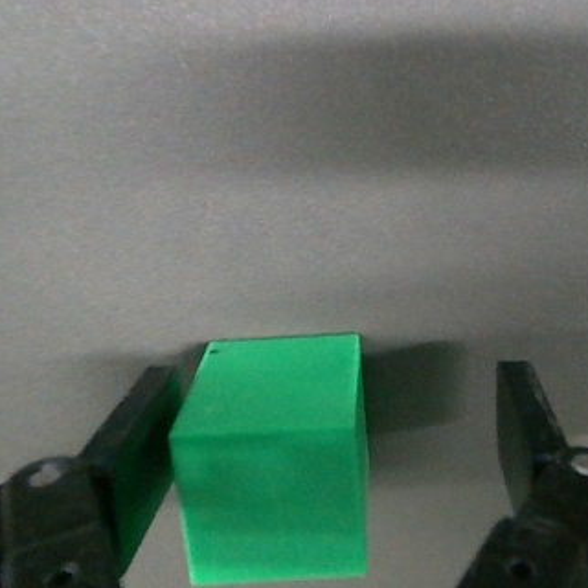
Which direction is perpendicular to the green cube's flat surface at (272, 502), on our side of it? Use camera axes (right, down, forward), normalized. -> x=-0.12, y=0.38, z=-0.92
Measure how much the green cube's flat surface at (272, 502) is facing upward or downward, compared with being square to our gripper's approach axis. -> 6 degrees downward.
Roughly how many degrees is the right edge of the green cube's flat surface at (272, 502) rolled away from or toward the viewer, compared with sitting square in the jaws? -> 0 degrees.
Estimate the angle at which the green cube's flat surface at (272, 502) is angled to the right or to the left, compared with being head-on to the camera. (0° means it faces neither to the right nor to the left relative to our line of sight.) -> 10 degrees to the left.
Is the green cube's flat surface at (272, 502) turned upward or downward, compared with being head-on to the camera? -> Downward.
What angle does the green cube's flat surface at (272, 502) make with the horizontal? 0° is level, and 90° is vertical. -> 2 degrees.
